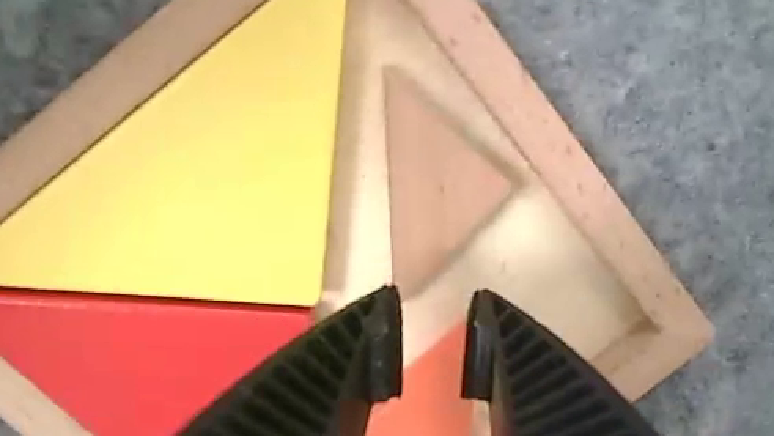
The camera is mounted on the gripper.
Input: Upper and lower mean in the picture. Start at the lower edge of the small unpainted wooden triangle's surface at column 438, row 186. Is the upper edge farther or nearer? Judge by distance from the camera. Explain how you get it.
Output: Normal (right, down, forward): (0.06, 0.29, -0.96)
Result: Nearer.
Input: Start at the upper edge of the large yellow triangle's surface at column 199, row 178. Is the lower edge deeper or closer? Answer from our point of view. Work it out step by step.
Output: Normal (right, down, forward): (0.07, 0.28, -0.96)
Result: Deeper.
